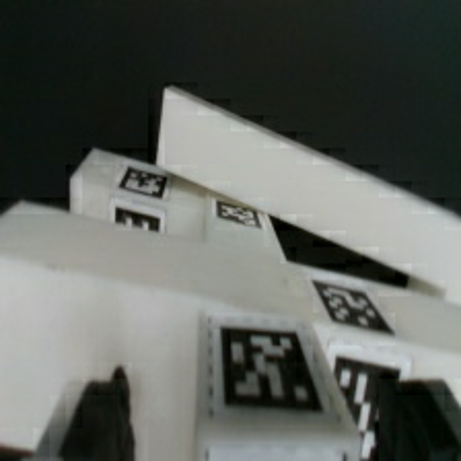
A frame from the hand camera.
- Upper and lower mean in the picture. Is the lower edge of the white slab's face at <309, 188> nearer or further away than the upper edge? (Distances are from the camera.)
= further away
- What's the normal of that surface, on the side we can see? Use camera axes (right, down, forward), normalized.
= (0.03, 0.29, -0.96)
